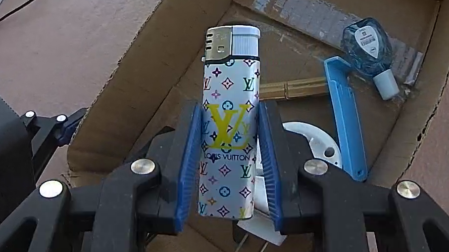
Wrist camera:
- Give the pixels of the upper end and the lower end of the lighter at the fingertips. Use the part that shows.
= (235, 25) and (223, 219)
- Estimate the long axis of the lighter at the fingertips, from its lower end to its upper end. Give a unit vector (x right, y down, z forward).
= x=0.06, y=-1.00, z=-0.07
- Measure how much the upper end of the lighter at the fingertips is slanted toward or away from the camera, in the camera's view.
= 4 deg toward
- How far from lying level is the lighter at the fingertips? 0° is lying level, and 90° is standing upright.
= 10 deg
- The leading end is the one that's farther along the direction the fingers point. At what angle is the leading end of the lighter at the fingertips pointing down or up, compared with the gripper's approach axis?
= 61 deg up
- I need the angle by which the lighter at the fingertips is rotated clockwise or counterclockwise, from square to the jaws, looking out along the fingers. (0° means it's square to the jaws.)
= 4 deg clockwise
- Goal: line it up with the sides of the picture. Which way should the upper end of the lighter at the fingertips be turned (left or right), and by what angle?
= turn it 3 deg left
